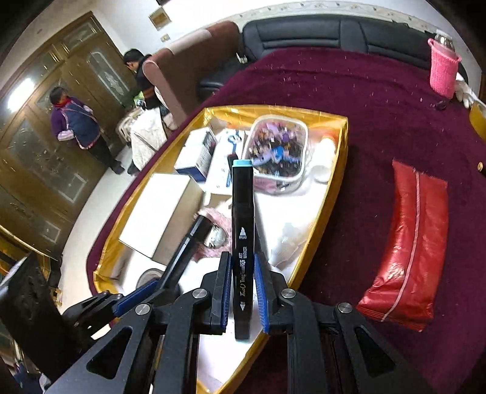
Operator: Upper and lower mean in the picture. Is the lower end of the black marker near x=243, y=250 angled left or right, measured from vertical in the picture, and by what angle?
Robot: 0 degrees
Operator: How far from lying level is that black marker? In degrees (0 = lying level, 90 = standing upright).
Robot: 34 degrees
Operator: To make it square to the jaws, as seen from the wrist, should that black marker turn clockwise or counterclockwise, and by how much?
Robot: 0 degrees
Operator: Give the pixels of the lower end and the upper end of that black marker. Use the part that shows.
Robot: x=242, y=339 and x=243, y=159
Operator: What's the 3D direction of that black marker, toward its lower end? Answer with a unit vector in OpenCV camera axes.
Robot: x=0.00, y=1.00, z=0.05
